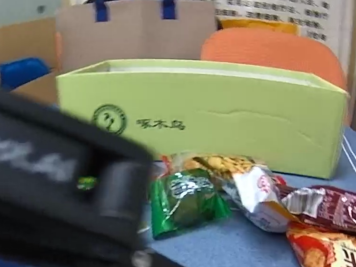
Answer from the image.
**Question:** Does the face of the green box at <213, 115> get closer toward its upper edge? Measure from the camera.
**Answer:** Yes

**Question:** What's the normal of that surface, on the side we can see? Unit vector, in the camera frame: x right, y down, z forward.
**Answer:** (-0.13, 0.27, -0.95)

